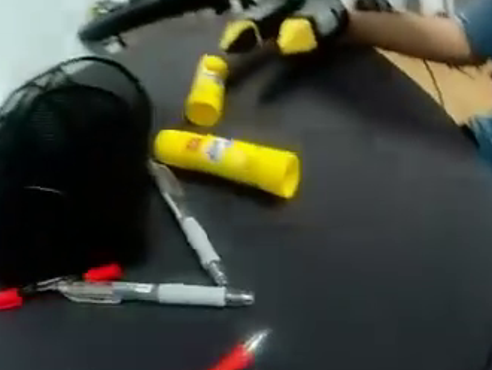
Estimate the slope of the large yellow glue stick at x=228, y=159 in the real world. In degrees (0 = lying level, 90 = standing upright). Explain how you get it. Ends: right x=299, y=178; left x=154, y=145
Axis, left to right (right, down, forward): [0.87, 0.23, -0.44]
Up: [-0.17, -0.70, -0.69]
Result: 0°
